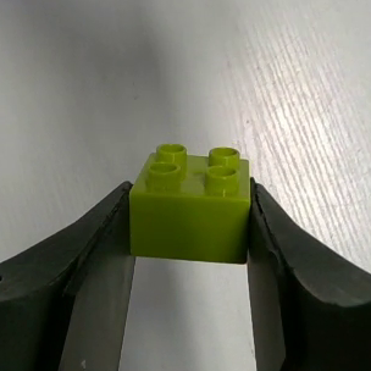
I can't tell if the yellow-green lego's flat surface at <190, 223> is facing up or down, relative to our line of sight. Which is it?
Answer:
Down.
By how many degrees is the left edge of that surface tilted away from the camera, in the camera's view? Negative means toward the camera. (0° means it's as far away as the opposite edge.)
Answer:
7
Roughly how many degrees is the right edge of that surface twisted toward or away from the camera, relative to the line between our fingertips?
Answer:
4 degrees toward.
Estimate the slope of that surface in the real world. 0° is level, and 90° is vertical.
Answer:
26 degrees.
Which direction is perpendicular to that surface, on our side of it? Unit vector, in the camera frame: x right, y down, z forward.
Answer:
(-0.13, 0.38, -0.92)
